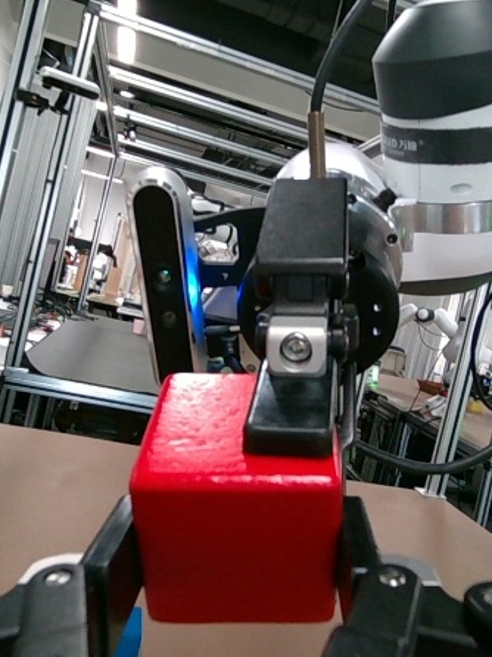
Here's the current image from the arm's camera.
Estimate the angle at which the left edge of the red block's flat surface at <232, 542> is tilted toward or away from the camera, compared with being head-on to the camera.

7 degrees away from the camera

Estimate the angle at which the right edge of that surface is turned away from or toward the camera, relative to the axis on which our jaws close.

2 degrees toward the camera

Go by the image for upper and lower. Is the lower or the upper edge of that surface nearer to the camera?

the upper edge

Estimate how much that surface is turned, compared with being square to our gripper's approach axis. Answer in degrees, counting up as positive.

-17

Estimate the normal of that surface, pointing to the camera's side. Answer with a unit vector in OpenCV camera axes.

[-0.07, 0.41, -0.91]

